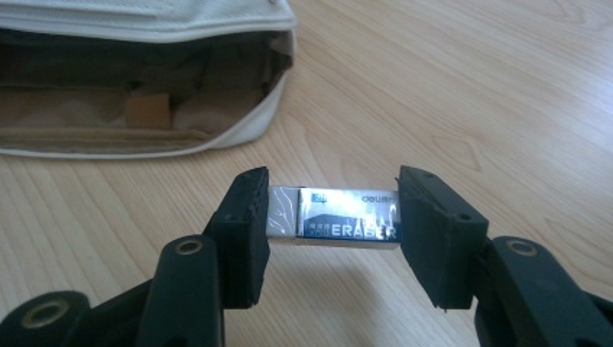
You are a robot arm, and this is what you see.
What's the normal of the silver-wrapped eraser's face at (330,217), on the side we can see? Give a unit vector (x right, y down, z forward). x=-0.07, y=-0.30, z=-0.95
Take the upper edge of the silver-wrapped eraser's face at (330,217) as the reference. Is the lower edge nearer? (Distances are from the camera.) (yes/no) Yes
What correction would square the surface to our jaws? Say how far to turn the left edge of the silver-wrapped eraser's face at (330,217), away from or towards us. Turn it towards us by 5°
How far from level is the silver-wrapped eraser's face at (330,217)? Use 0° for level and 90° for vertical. 14°
